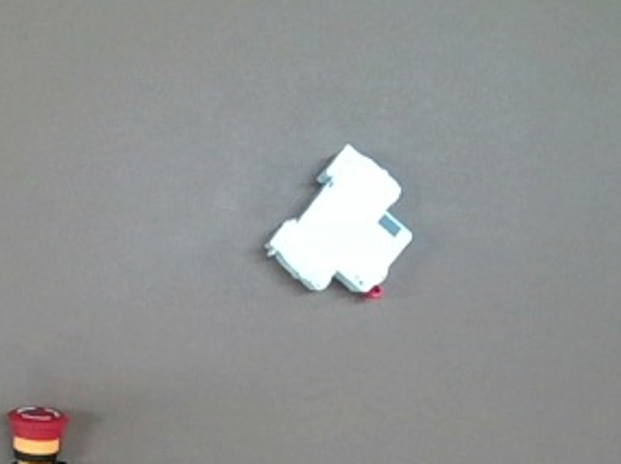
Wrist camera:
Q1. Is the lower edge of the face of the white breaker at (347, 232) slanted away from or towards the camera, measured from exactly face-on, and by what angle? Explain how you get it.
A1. Normal (right, down, forward): x=0.15, y=-0.06, z=-0.99
Result: Towards the camera by 3°

